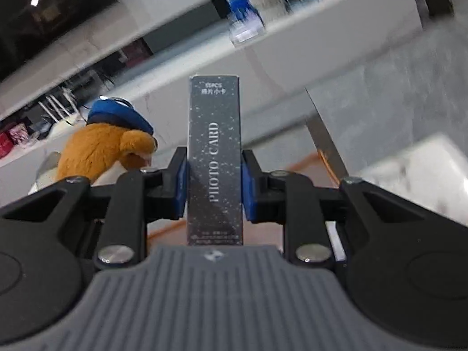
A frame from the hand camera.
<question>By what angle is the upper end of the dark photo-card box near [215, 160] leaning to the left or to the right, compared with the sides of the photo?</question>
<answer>1° right</answer>
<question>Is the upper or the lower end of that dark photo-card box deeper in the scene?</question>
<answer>upper</answer>
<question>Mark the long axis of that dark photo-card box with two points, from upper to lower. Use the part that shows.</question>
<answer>[216, 75] and [214, 246]</answer>
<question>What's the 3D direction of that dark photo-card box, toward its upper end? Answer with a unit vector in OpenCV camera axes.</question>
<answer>(-0.01, -0.98, 0.22)</answer>
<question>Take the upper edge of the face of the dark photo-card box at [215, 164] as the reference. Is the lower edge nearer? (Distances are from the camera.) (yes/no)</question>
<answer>yes</answer>
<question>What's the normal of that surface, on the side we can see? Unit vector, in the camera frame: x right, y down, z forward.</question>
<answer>(0.04, -0.22, -0.98)</answer>
